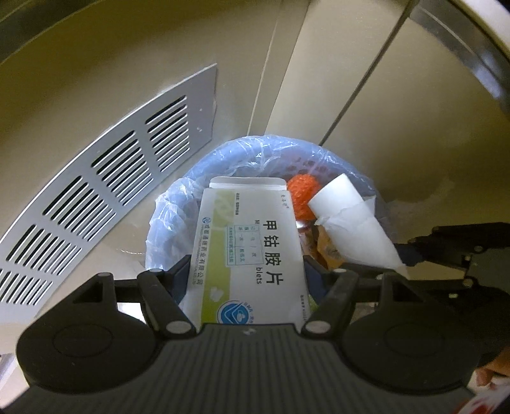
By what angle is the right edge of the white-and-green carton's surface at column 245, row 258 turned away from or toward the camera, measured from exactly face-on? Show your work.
Normal (right, down, forward): x=0.05, y=-0.73, z=-0.69
Result: away from the camera by 2°

